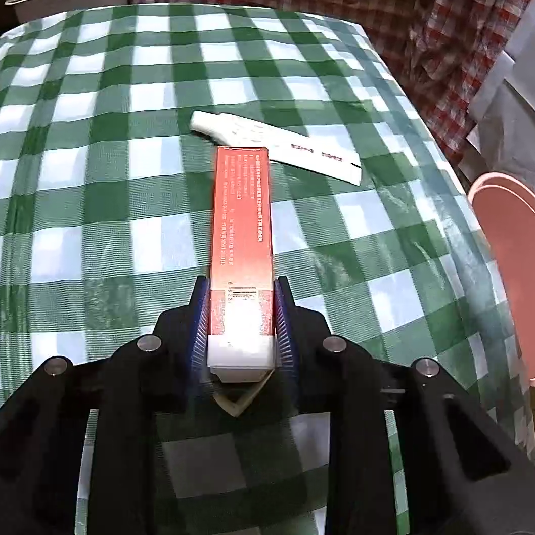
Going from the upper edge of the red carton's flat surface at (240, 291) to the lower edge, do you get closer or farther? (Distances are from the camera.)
Closer.
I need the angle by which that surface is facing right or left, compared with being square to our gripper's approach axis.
1 degree right.
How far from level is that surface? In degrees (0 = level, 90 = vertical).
7 degrees.
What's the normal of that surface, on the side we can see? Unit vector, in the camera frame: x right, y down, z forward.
[0.10, -0.26, -0.96]
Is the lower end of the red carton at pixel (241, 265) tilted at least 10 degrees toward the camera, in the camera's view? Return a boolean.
True
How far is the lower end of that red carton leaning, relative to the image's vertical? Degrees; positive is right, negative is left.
0
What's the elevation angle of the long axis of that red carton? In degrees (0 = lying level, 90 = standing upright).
3 degrees.
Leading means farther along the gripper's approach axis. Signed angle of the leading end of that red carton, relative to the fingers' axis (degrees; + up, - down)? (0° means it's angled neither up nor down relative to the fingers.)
48
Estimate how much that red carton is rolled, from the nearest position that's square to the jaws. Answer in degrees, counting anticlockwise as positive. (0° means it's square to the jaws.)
0
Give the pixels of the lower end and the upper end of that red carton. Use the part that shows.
(240, 382) and (242, 147)
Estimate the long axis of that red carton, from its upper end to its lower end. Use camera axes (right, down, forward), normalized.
[0.02, 0.96, -0.27]
